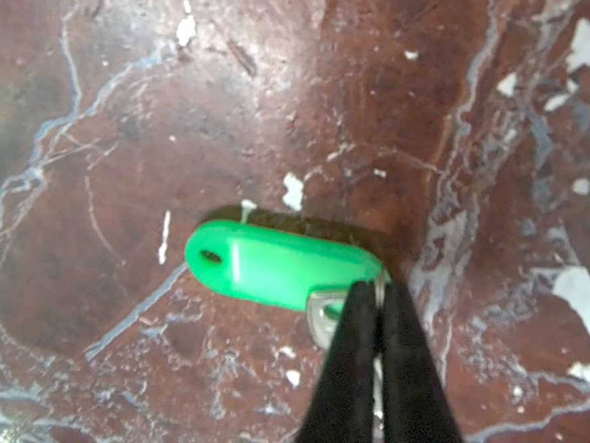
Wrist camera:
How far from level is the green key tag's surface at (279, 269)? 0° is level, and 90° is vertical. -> 5 degrees
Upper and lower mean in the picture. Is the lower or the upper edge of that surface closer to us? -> the upper edge
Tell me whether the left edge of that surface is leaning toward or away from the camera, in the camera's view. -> away from the camera
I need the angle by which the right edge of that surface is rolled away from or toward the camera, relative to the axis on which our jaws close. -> toward the camera by 10 degrees
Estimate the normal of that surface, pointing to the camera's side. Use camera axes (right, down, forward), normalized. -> (-0.29, 0.59, -0.76)
